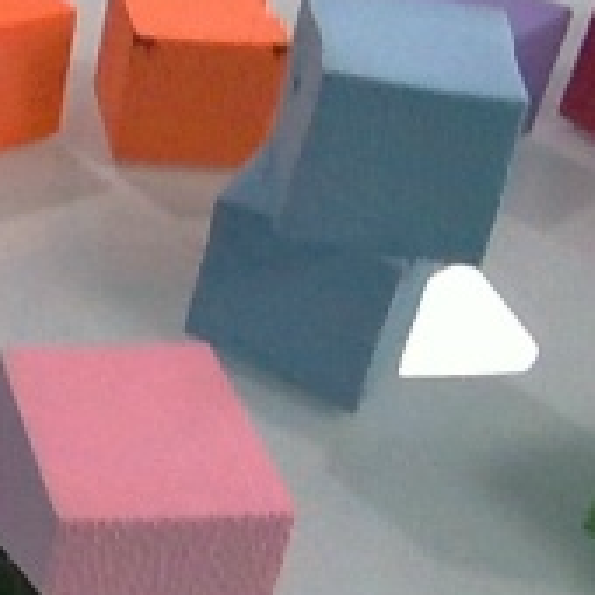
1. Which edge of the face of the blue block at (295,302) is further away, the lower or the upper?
The lower edge
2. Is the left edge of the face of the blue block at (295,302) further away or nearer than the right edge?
Further away
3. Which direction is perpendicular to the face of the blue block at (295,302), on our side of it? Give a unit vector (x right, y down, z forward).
[-0.38, 0.50, -0.78]
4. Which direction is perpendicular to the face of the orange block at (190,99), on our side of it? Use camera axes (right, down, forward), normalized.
[0.20, 0.65, -0.73]
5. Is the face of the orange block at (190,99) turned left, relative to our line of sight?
No
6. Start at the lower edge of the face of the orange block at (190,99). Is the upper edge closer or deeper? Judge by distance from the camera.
Closer
